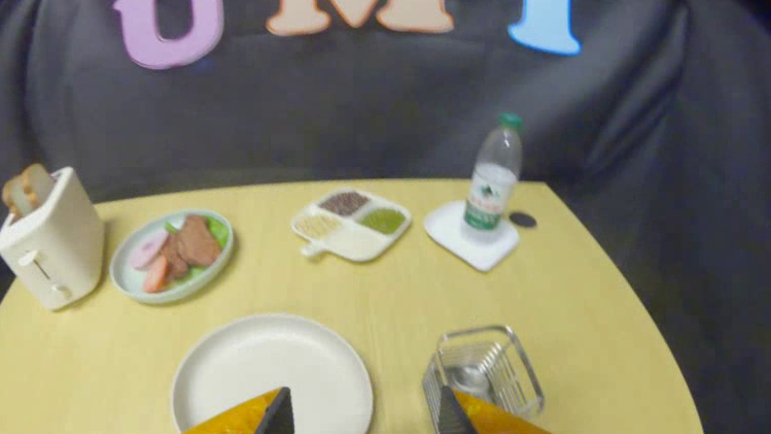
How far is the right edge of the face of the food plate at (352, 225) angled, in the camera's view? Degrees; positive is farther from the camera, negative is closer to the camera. 1
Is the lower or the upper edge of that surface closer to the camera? lower
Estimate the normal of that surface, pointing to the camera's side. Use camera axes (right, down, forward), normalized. (0.08, -0.79, -0.61)
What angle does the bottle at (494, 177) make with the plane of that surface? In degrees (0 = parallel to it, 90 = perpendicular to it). 76°
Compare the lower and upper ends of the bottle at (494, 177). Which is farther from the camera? lower
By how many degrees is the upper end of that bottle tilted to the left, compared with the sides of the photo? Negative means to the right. -15
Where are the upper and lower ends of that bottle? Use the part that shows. (510, 113) and (475, 240)
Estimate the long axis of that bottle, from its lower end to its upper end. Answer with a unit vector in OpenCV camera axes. (0.12, -0.91, -0.40)
